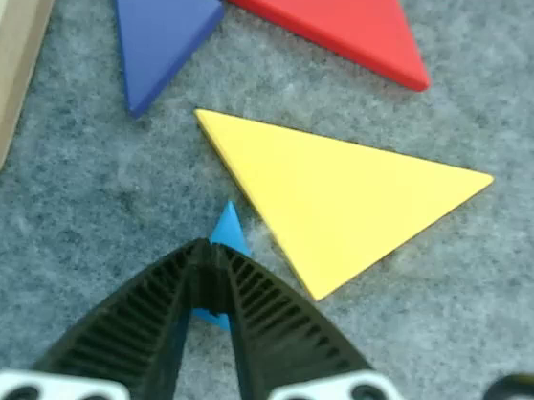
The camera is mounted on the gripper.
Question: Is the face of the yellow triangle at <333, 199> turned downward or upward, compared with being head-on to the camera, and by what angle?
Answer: 6 degrees up

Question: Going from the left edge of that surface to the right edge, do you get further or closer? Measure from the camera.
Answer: further

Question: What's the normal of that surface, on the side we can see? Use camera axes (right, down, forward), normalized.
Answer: x=0.11, y=-0.09, z=-0.99

